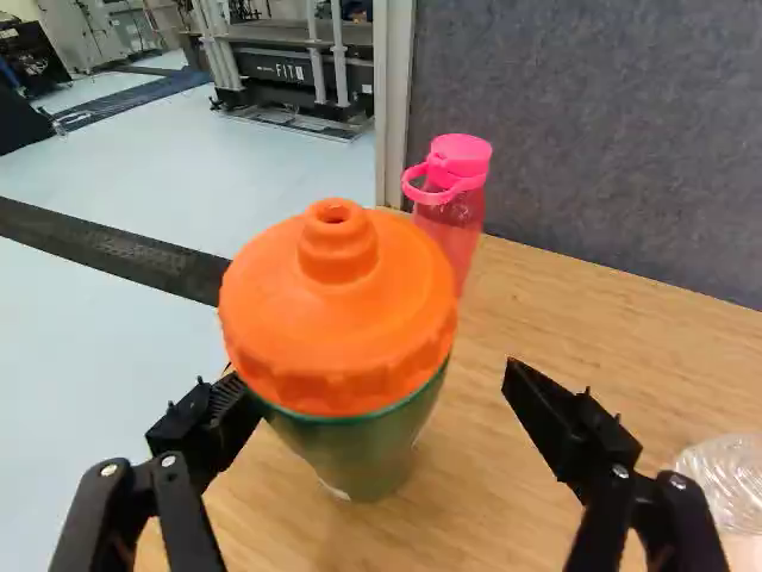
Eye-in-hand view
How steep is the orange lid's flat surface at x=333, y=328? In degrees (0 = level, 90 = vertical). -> 32°
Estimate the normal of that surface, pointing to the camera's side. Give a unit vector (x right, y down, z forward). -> (-0.03, -0.20, -0.98)
